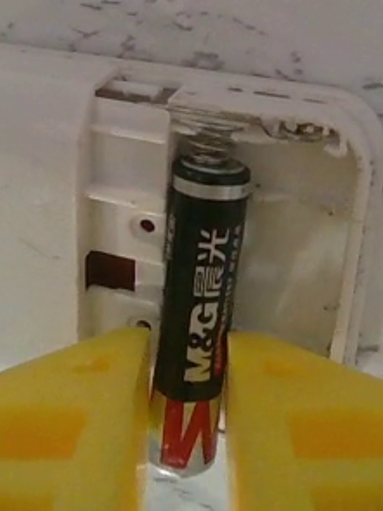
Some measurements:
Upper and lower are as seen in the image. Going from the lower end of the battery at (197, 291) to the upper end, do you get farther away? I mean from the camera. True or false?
false
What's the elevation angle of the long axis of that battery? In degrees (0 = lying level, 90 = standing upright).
3°
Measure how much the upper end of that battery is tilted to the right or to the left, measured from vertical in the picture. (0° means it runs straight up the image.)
6° right
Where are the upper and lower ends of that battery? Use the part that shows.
(213, 131) and (179, 470)
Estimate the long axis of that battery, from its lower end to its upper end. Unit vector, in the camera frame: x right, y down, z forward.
(0.09, -0.88, -0.47)
